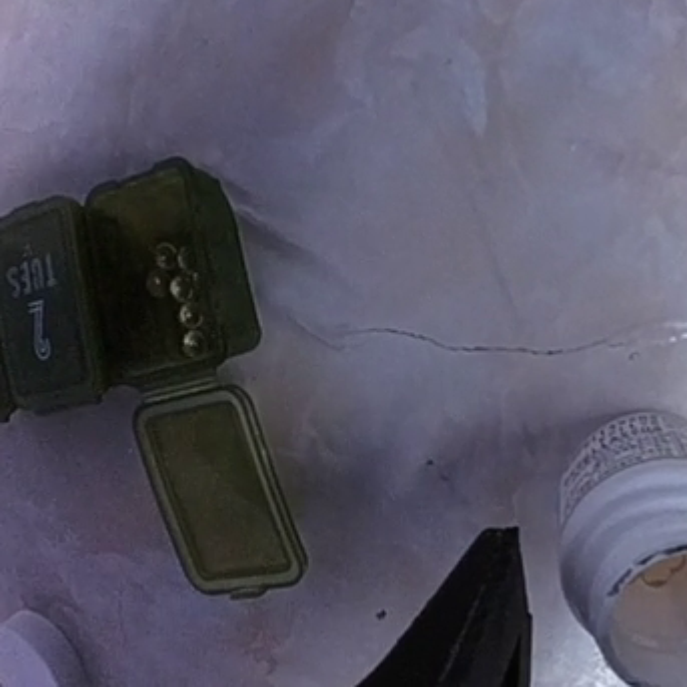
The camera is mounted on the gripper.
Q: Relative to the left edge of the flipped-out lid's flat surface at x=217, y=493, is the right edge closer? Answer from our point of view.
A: Yep.
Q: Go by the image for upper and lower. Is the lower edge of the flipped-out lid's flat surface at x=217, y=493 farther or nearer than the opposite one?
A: Farther.
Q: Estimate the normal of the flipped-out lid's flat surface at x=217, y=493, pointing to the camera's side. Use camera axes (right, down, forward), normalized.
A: (-0.32, 0.12, -0.94)
